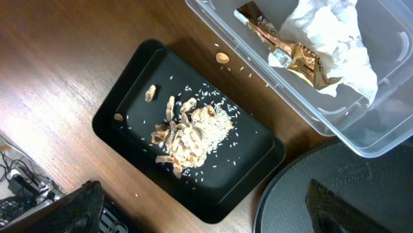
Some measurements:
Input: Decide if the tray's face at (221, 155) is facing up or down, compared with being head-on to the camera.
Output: down
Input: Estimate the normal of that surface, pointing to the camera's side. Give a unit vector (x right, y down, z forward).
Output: [-0.14, 0.19, -0.97]
